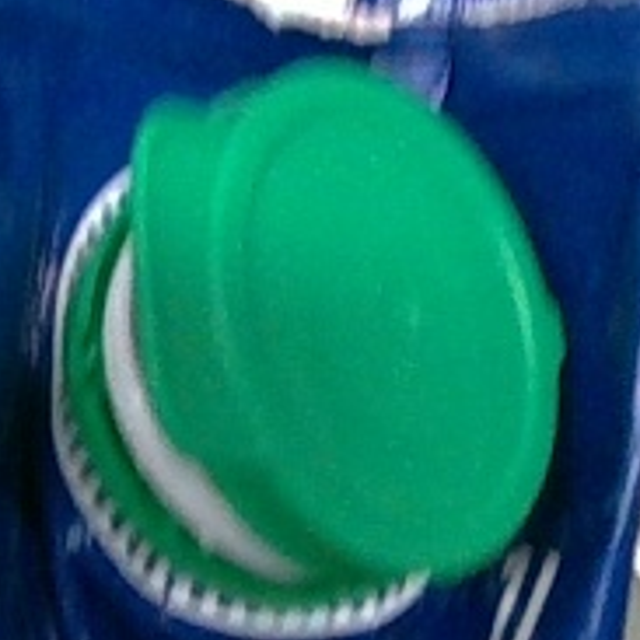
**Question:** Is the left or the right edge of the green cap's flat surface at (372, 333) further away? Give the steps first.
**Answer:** Normal (right, down, forward): [0.64, -0.24, -0.73]
Result: The right edge.

